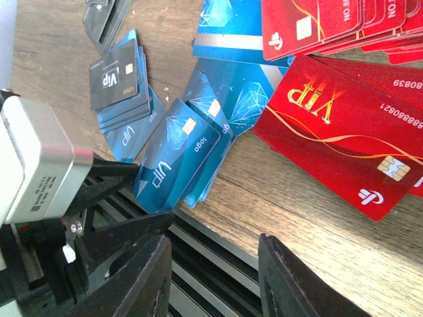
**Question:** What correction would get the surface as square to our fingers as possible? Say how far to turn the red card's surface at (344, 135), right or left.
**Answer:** turn it 37° right

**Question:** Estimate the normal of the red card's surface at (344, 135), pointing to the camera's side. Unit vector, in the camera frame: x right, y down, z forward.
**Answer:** [-0.58, 0.03, -0.82]

